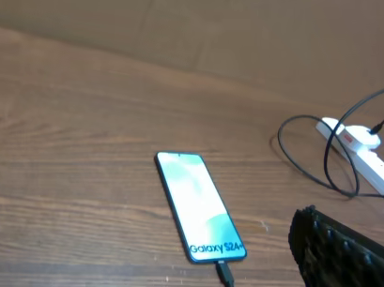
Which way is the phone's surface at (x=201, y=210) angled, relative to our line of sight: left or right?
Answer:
Right.
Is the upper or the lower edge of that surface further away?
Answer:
The upper edge.
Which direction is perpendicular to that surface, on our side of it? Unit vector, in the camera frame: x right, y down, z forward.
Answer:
[0.39, -0.70, -0.60]
